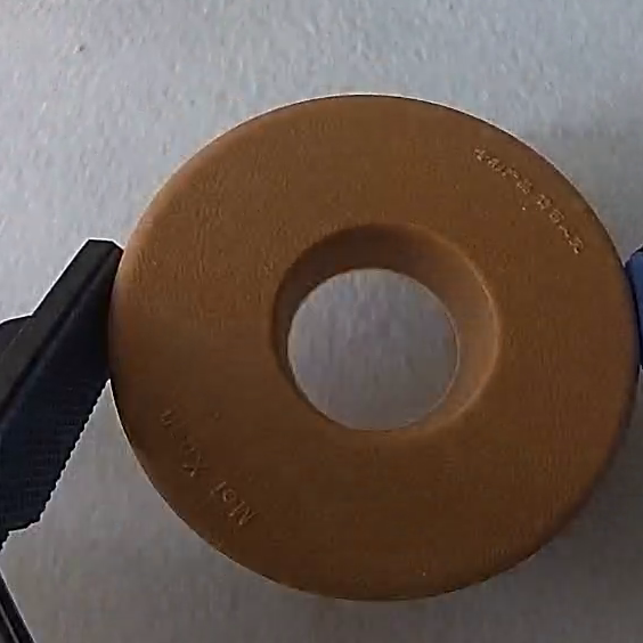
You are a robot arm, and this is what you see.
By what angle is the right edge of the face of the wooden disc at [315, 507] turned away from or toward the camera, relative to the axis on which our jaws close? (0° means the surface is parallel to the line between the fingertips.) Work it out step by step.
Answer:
Normal (right, down, forward): [-0.03, -0.17, -0.98]
Line between the fingertips: [1.00, 0.02, -0.08]
Result: away by 3°
